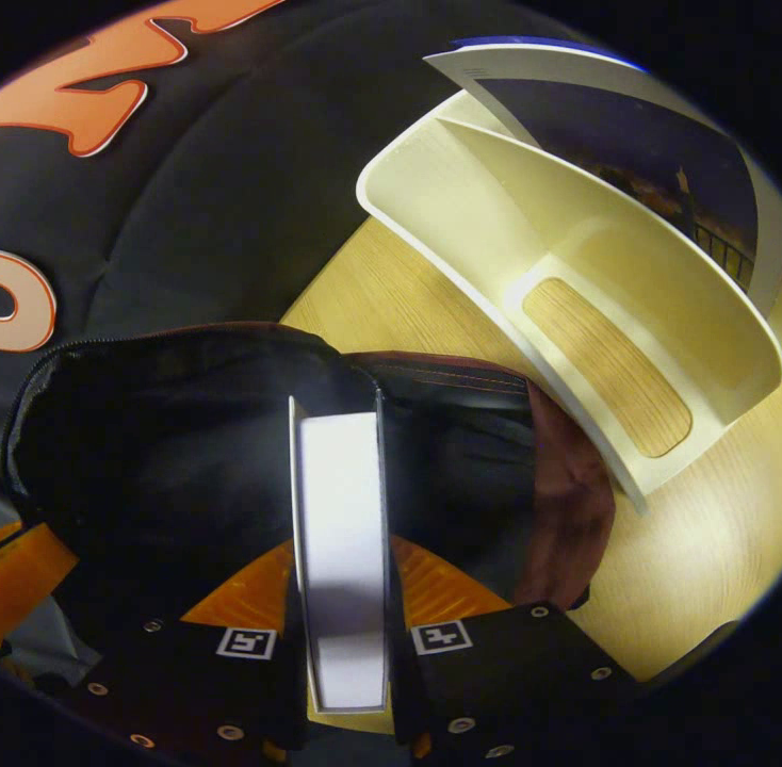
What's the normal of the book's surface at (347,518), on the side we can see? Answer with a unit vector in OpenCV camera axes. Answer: [0.09, -0.43, -0.90]
